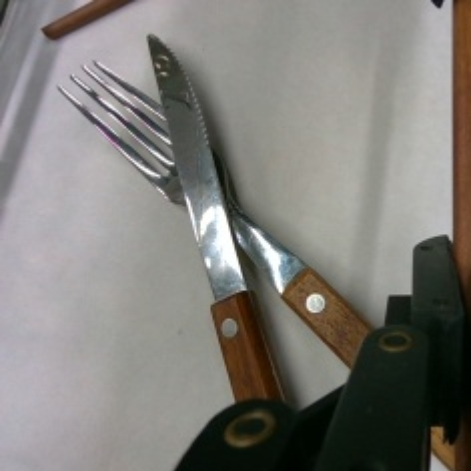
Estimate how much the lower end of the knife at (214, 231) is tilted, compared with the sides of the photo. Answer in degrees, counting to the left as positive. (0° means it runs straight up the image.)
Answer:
-14
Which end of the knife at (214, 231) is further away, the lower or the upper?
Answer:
Upper
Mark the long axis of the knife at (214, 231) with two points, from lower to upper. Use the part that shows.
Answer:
(260, 407) and (164, 36)
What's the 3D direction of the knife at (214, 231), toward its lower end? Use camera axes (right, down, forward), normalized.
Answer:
x=0.22, y=0.89, z=-0.39
